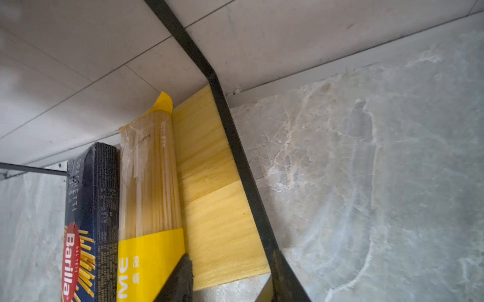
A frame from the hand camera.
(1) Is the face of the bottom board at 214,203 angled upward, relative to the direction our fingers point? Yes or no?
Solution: Yes.
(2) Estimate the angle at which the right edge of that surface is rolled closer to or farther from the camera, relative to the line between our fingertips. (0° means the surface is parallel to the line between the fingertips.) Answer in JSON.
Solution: {"direction": "closer", "degrees": 23}
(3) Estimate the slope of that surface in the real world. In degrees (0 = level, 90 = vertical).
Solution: 2 deg.
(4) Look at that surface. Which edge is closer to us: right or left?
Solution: Right.
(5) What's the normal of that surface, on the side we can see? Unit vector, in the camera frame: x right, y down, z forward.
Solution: [-0.36, -0.26, -0.90]
